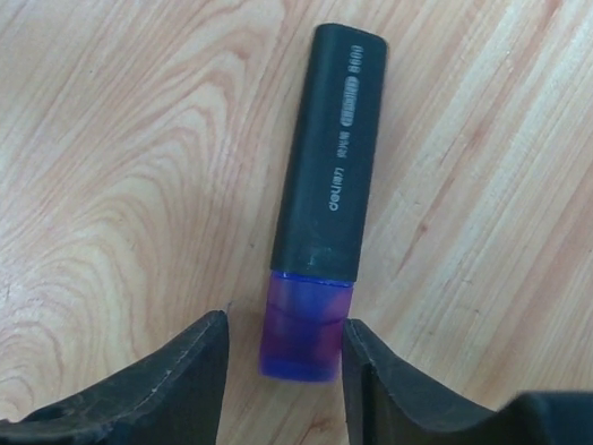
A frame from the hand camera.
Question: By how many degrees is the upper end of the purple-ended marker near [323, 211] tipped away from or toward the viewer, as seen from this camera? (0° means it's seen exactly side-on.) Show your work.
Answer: Ends: upper [355, 27]; lower [294, 380]
Axis, lower to upper (right, down, forward): (0.17, -0.99, 0.00)
Result: Away by 2°

